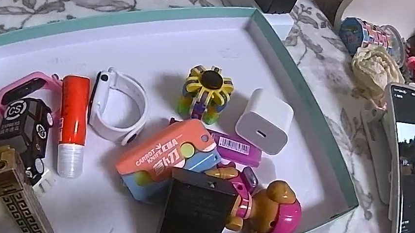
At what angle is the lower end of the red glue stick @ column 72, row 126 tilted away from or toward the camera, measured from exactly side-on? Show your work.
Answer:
Ends: lower column 69, row 177; upper column 76, row 75
Axis, upper to lower (right, down, forward): (-0.04, 0.99, -0.13)
Result: 4° toward
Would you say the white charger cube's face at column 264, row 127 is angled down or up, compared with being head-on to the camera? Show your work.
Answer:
Normal (right, down, forward): (-0.34, 0.49, -0.80)
Result: Down
